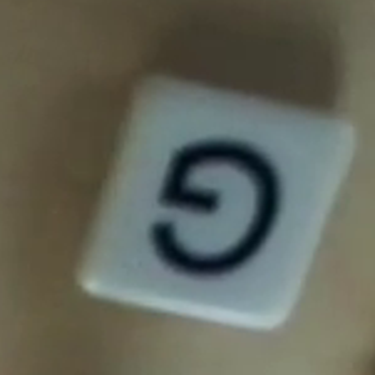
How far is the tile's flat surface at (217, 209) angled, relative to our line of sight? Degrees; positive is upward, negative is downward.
-16

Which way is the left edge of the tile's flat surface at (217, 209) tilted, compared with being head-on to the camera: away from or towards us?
Towards.

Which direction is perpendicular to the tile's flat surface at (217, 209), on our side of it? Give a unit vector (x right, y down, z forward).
[0.24, 0.25, -0.94]

